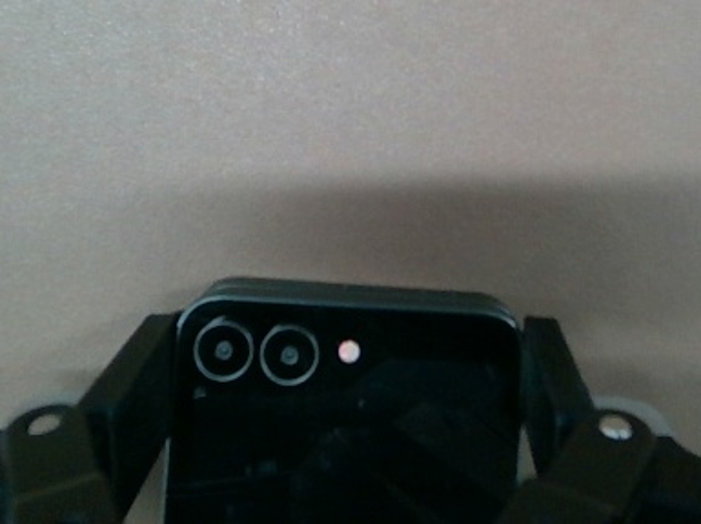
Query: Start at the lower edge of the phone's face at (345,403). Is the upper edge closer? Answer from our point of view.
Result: Yes.
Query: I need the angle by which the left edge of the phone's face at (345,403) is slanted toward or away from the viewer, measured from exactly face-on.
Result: 2° away.
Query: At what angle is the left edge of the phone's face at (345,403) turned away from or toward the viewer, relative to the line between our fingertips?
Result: 2° toward.
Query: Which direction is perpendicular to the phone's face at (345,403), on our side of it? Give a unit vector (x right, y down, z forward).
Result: x=-0.03, y=0.17, z=-0.99
